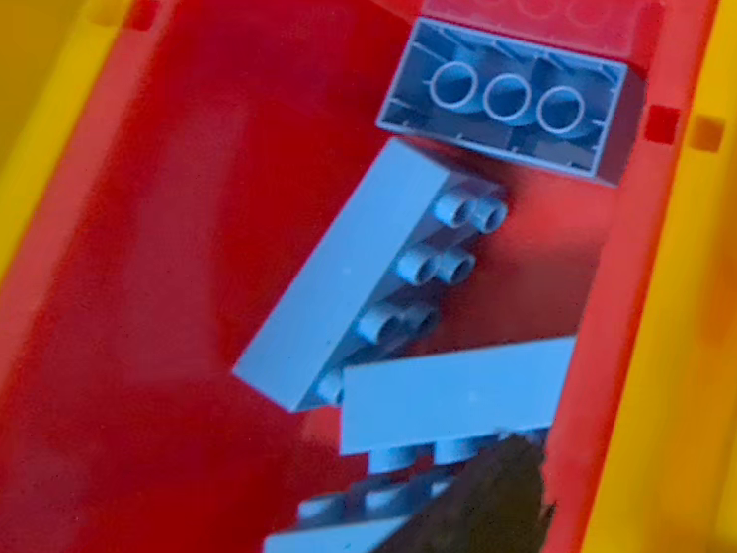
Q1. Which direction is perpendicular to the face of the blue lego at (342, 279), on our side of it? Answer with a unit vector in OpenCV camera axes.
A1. [-0.57, -0.05, -0.82]

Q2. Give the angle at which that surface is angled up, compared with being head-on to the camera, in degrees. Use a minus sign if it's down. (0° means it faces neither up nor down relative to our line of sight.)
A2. 4

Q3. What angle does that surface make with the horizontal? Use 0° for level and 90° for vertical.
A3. 3 degrees

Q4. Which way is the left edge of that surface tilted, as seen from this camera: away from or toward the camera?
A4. Away from the camera

